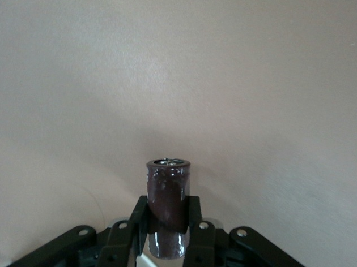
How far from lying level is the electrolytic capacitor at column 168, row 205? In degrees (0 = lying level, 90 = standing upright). 2°.
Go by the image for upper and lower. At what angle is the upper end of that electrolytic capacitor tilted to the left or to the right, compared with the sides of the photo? To the right by 1°.
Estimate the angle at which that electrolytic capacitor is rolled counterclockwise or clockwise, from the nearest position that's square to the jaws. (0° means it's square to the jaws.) Clockwise by 2°.
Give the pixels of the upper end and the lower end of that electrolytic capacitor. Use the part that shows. column 169, row 158 and column 167, row 259
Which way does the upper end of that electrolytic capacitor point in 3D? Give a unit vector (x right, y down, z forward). (0.02, -1.00, -0.05)
